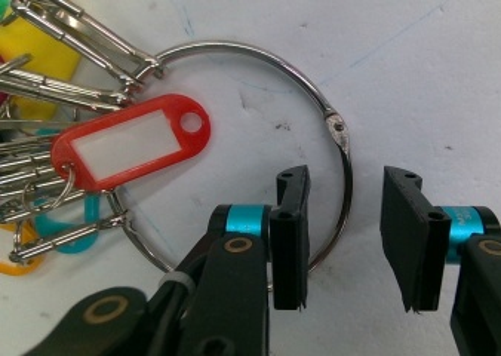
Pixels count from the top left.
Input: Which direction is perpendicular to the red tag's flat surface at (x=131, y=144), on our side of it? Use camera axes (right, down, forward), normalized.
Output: x=0.12, y=0.29, z=-0.95
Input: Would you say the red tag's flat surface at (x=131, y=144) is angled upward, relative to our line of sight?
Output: no
